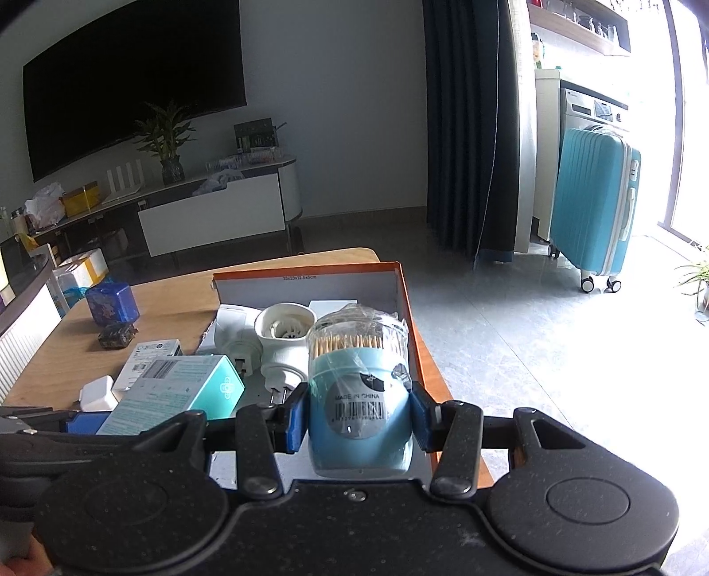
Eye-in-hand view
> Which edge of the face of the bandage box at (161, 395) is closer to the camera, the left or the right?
the right edge
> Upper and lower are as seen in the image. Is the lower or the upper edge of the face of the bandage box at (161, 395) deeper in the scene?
the upper edge
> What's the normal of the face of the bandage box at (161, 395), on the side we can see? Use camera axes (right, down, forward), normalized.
x=-0.21, y=-0.86, z=-0.46
